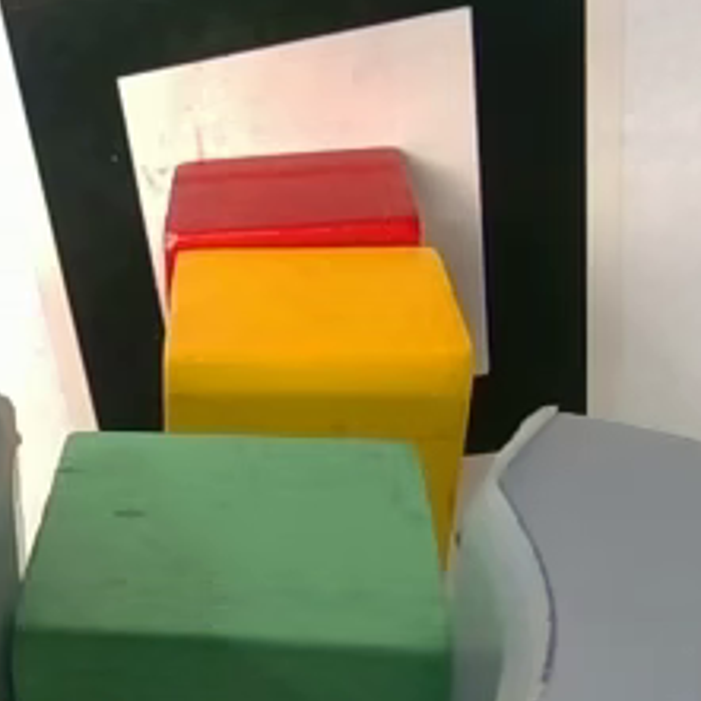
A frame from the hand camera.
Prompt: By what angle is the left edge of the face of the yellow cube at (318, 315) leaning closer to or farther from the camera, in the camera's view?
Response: 4° closer.

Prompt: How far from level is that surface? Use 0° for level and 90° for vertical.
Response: 86°.

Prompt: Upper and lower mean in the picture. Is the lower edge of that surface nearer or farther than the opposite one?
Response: Nearer.

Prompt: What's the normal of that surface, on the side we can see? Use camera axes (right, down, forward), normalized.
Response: (0.05, -0.87, -0.48)

